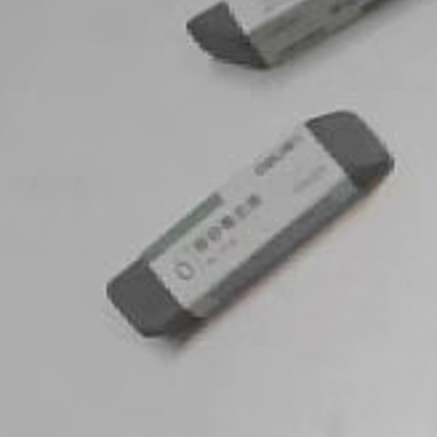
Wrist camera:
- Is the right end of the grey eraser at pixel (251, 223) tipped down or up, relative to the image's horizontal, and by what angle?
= 39° up.
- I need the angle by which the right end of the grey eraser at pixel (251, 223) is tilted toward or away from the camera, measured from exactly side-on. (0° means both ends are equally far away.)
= 1° toward.
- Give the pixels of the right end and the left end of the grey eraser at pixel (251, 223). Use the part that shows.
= (369, 127) and (130, 321)
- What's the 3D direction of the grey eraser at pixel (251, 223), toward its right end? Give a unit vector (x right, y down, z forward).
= x=0.76, y=-0.65, z=-0.04
